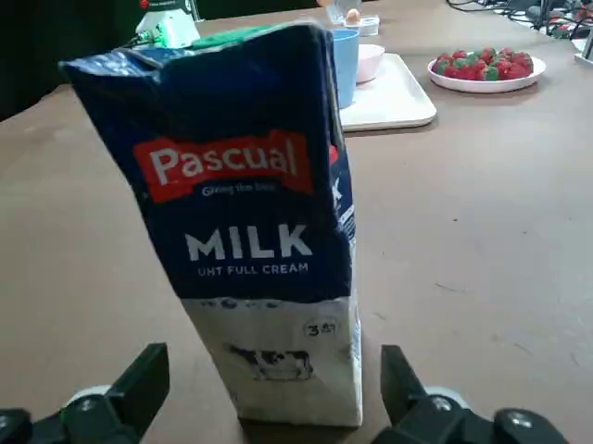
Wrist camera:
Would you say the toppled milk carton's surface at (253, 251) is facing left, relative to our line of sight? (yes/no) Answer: yes
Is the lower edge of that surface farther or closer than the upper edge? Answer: farther
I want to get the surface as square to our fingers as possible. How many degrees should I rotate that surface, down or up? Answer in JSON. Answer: {"turn": "up", "degrees": 30}
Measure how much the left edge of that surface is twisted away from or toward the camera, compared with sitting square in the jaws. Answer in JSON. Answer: {"direction": "away", "degrees": 5}
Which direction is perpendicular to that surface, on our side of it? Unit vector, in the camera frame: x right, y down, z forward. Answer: (-0.08, 0.59, -0.80)
